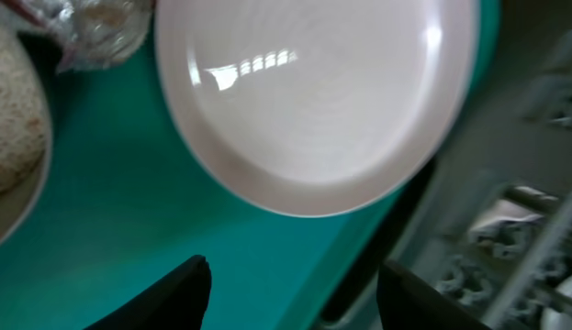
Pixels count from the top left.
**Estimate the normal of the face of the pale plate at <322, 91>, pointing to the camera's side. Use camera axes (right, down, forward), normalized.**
[0.35, 0.30, -0.89]

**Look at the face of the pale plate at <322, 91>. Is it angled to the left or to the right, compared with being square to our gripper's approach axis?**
right

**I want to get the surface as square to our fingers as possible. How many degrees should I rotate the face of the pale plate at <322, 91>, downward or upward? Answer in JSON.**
{"turn": "down", "degrees": 7}

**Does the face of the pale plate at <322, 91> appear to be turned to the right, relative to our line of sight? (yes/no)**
yes

